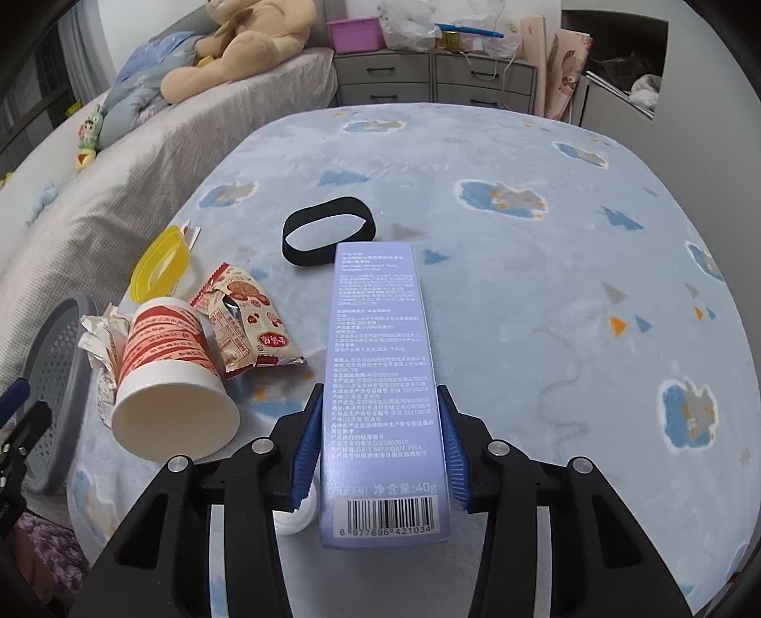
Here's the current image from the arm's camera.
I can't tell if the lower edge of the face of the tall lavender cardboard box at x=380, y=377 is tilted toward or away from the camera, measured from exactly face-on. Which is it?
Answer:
Toward the camera.
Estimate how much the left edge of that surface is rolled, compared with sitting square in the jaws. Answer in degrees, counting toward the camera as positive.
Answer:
2
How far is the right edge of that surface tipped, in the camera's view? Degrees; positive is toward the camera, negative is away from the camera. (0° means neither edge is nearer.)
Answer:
-2
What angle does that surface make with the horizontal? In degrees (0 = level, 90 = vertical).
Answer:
9 degrees.
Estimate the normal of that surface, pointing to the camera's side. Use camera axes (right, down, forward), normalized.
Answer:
[0.03, -0.62, -0.78]
